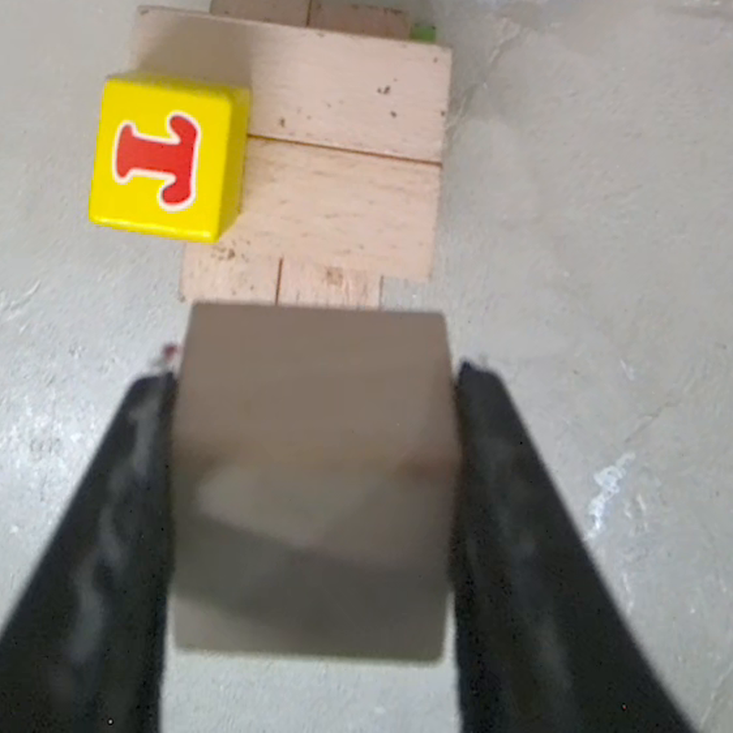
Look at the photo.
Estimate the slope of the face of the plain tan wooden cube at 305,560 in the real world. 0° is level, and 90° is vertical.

16 degrees

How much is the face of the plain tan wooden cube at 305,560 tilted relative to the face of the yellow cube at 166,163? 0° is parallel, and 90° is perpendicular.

17 degrees

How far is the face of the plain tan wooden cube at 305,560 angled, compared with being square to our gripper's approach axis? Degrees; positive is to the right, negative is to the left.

-3

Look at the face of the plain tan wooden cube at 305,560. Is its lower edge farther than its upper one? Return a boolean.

true

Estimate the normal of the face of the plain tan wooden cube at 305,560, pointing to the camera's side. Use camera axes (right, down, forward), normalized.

x=0.02, y=0.57, z=-0.82

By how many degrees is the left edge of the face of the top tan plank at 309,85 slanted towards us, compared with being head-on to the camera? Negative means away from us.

-8

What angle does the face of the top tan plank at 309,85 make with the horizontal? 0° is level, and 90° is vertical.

1 degree

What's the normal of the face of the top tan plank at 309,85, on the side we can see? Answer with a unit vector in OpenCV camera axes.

x=-0.09, y=0.33, z=-0.94

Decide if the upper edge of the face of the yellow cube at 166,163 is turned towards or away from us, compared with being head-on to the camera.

towards us

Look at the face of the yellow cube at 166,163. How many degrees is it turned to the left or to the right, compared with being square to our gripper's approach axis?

to the left by 11 degrees

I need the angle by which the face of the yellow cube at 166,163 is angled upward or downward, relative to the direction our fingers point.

upward by 31 degrees

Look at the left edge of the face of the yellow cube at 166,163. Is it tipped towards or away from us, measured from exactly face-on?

away from us

